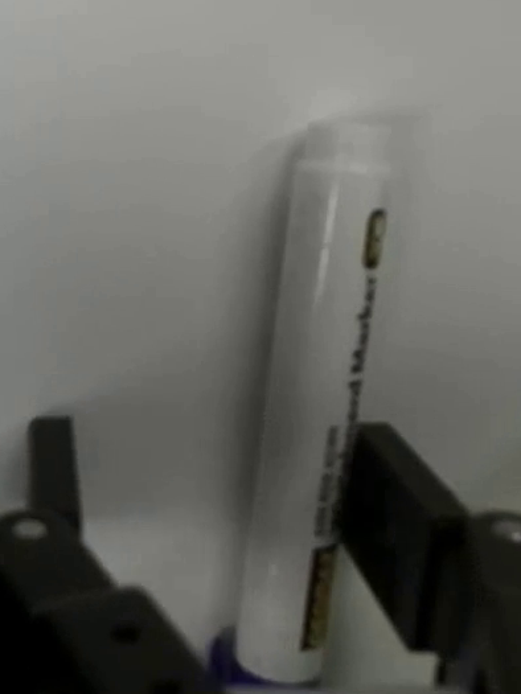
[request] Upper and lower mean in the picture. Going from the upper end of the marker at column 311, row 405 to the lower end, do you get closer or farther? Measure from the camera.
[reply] farther
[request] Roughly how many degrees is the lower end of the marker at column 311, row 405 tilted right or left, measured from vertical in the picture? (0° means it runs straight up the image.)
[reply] 8 degrees left
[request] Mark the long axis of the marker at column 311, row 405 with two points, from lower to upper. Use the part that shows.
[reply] column 269, row 689 and column 352, row 120
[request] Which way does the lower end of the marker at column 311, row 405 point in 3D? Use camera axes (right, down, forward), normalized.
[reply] (-0.12, 0.97, 0.21)
